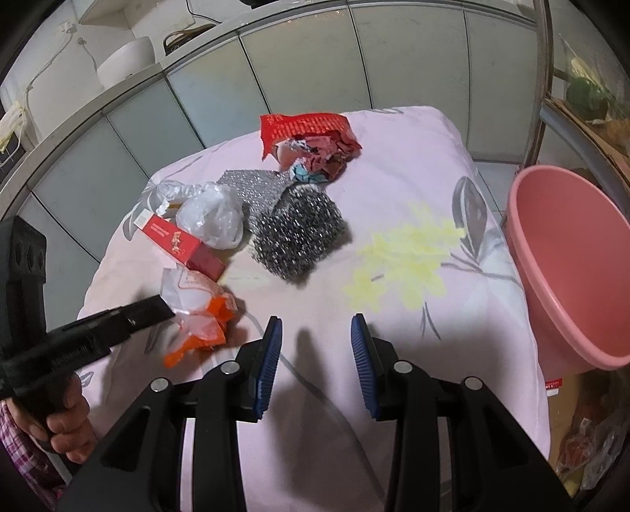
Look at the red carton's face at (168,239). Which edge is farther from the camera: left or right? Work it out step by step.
Normal (right, down, forward): [-0.24, -0.47, -0.85]
Result: left
